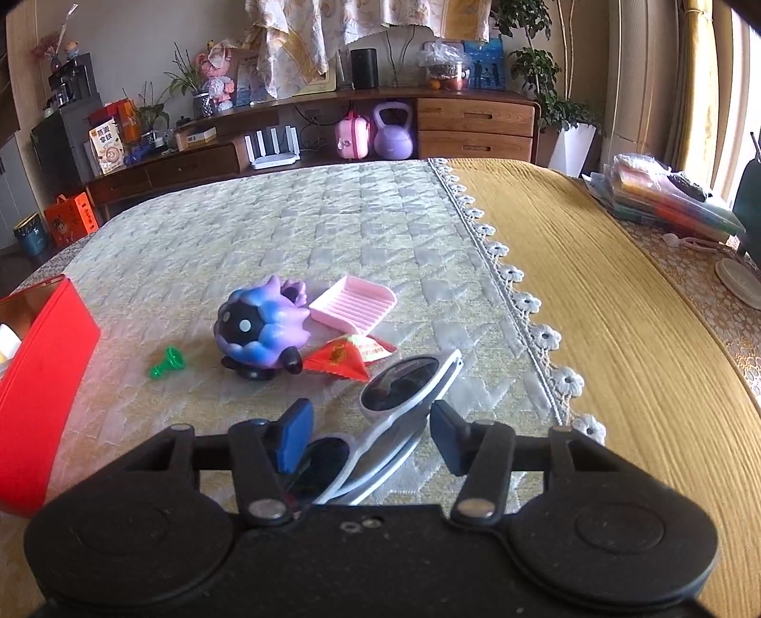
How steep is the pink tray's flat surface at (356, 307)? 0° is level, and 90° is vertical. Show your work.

Normal (right, down, forward): [-0.06, -0.77, -0.64]
Up: [-0.05, -0.76, -0.65]
Result: 1°.

